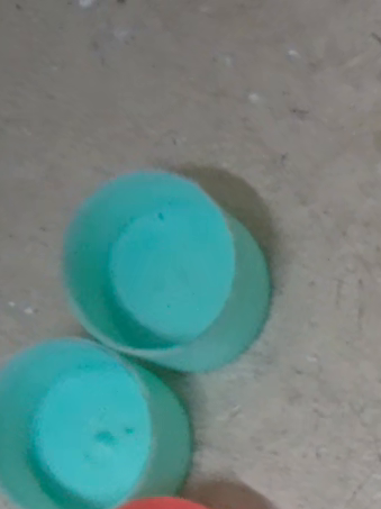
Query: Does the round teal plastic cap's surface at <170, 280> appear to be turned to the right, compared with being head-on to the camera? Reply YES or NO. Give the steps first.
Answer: Normal (right, down, forward): (-0.61, -0.28, -0.74)
Result: NO
